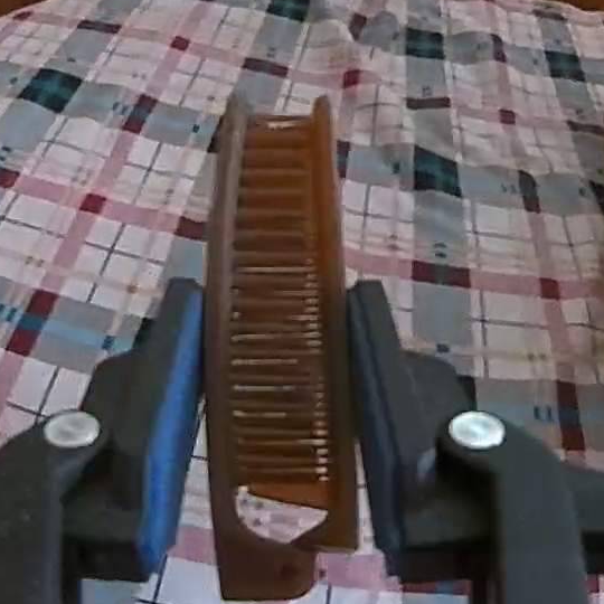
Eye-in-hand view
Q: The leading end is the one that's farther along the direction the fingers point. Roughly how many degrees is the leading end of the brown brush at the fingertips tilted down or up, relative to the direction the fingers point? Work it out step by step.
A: Ends: upper (x=267, y=97); lower (x=289, y=599)
Axis, lower to upper (right, down, forward): (-0.06, -0.91, 0.42)
Fingers: (-0.05, -0.50, 0.87)
Result: up by 35 degrees
